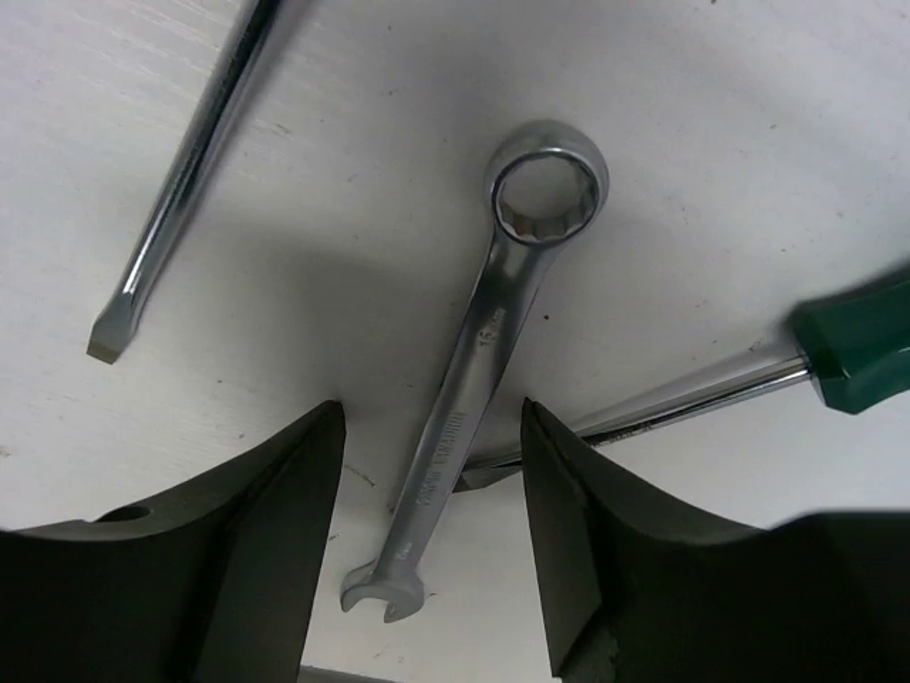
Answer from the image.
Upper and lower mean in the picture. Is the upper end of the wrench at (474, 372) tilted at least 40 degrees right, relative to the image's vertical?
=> No
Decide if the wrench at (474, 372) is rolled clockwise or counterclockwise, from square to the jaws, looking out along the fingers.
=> Clockwise
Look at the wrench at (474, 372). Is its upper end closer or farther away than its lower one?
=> Closer
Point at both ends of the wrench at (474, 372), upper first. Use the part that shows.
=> (572, 127) and (373, 623)
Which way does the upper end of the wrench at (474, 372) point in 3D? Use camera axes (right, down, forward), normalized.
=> (0.27, -0.75, -0.60)
